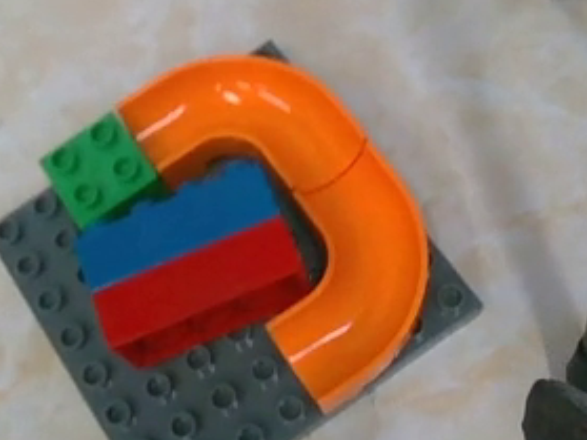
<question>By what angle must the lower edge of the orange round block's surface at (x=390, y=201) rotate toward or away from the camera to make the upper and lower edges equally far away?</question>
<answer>Turn it away from the camera by 21 deg</answer>
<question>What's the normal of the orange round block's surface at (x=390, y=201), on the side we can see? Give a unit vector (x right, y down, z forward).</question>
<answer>[-0.11, -0.33, -0.94]</answer>
